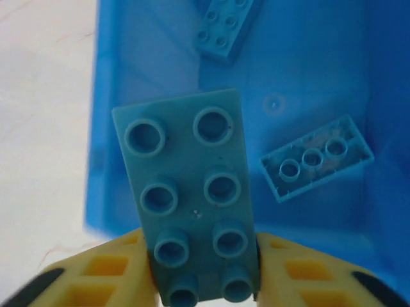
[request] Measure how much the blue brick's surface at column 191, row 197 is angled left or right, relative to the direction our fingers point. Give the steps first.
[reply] Normal (right, down, forward): (0.02, 0.24, -0.97)
Fingers: (0.01, -0.45, 0.89)
Result: 1 deg right.
